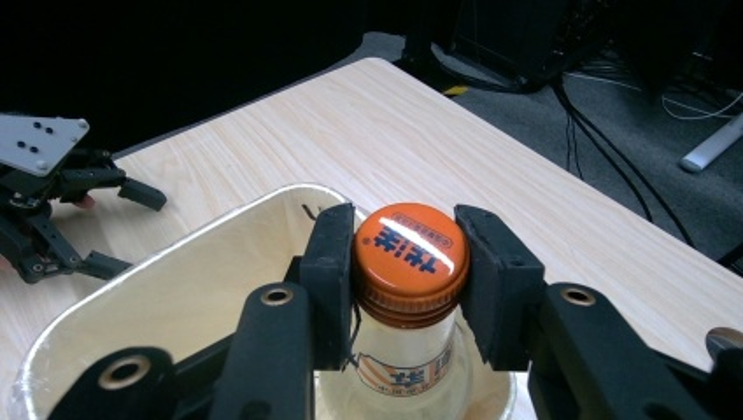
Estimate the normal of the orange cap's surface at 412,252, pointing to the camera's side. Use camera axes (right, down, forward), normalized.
x=0.03, y=-0.66, z=-0.75
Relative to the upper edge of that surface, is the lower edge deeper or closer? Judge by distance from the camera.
Closer
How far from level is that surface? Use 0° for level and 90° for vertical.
2 degrees
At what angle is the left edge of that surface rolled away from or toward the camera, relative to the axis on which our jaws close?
1 degree toward
